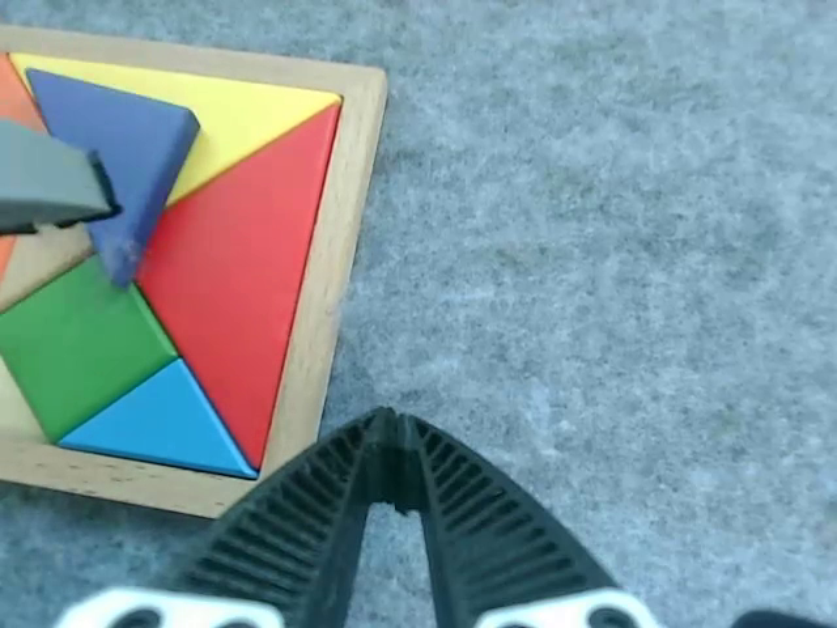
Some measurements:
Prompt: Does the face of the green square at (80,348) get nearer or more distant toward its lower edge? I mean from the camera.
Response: nearer

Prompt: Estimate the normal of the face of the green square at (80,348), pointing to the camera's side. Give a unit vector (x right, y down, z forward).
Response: [-0.05, -0.24, -0.97]

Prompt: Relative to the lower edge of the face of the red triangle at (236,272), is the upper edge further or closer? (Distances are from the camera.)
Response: further

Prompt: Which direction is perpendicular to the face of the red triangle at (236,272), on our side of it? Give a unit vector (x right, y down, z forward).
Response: [-0.03, -0.24, -0.97]

